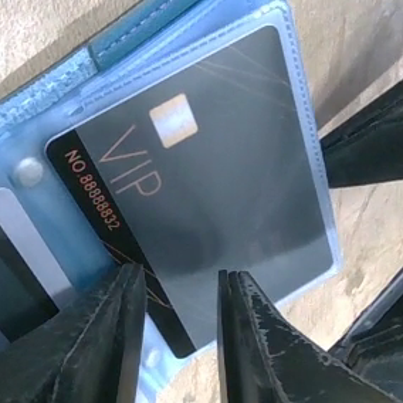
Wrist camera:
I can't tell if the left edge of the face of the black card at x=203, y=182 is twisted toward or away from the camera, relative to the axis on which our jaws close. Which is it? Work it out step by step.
Normal (right, down, forward): [0.46, 0.51, -0.73]
Line between the fingertips: [1.00, 0.01, 0.00]
Result: toward the camera
